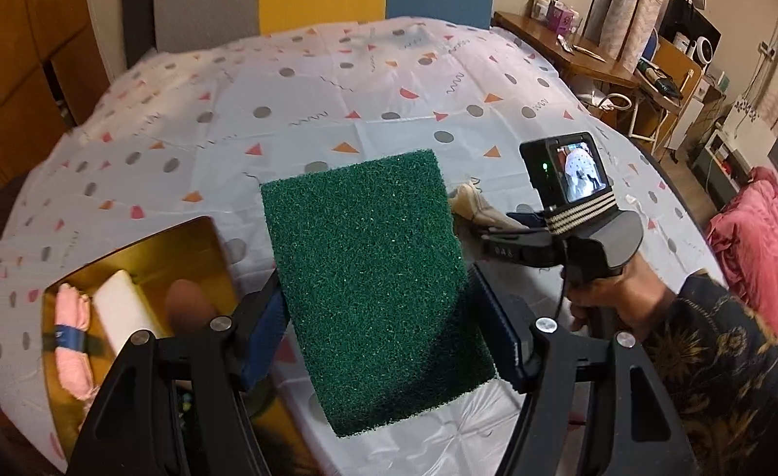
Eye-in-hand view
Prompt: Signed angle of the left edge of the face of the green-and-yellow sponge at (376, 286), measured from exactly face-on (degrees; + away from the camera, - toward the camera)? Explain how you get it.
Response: Normal (right, down, forward): x=0.13, y=-0.11, z=-0.98
Result: -5

